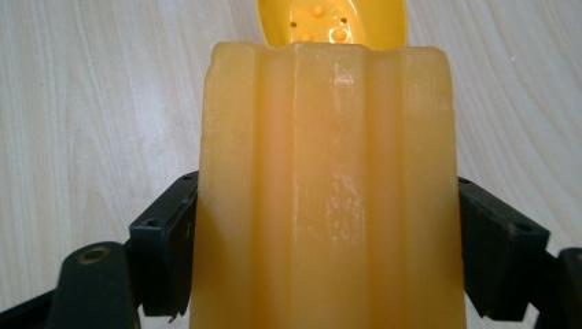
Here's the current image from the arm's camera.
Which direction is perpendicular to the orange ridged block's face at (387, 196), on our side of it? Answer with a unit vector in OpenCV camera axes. x=-0.01, y=-0.12, z=-0.99
